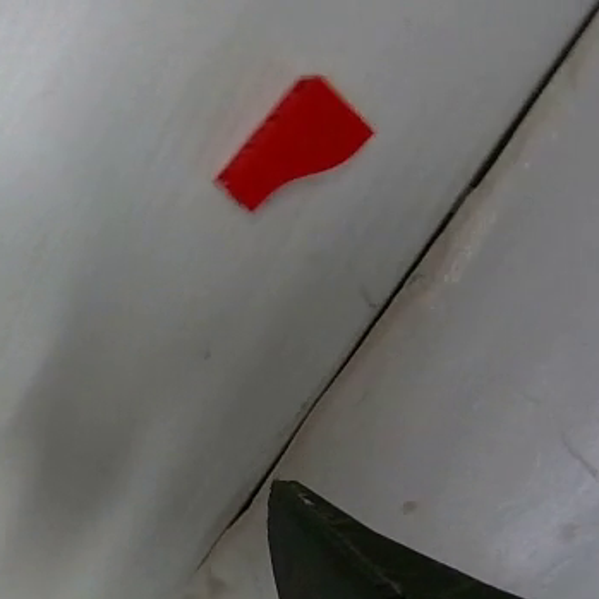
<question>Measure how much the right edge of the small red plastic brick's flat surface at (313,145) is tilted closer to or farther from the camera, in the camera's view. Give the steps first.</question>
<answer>Normal (right, down, forward): [0.18, 0.29, -0.94]
Result: 11 degrees farther</answer>
